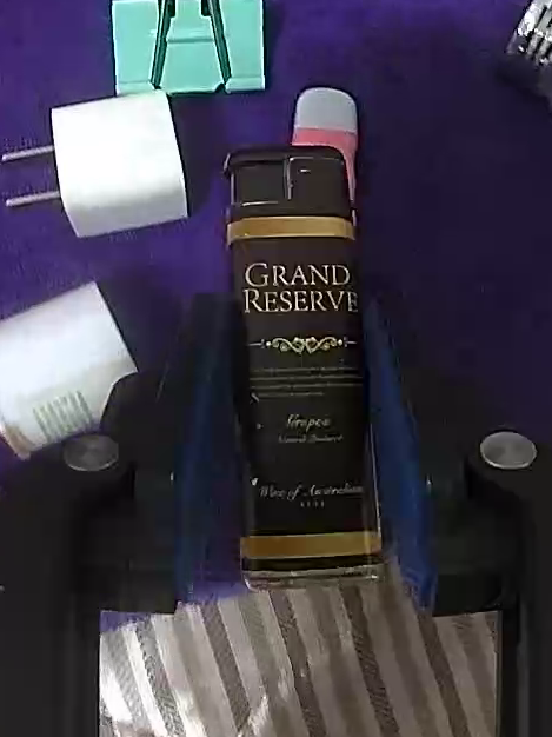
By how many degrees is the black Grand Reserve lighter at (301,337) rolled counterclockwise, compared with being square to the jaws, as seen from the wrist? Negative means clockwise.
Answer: 5
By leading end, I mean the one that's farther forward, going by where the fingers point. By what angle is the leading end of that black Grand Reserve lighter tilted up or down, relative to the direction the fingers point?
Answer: 46° up
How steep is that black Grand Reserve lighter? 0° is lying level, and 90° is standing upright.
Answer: 0°
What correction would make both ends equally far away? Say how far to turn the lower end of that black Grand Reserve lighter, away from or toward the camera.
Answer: turn it 14° away from the camera
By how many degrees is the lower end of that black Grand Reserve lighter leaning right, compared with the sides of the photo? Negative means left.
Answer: 4
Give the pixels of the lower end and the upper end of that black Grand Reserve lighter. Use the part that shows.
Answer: (317,581) and (286,90)
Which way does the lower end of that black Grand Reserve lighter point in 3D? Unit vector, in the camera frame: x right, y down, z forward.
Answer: (0.05, 0.98, -0.18)
